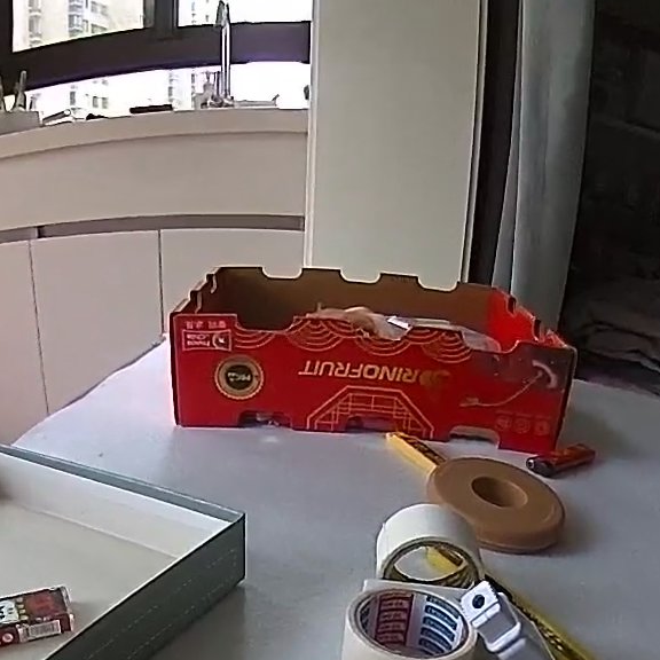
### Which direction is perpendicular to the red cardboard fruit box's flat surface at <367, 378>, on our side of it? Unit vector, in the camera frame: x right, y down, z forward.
[0.01, 0.25, -0.97]

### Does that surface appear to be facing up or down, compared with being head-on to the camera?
Down.

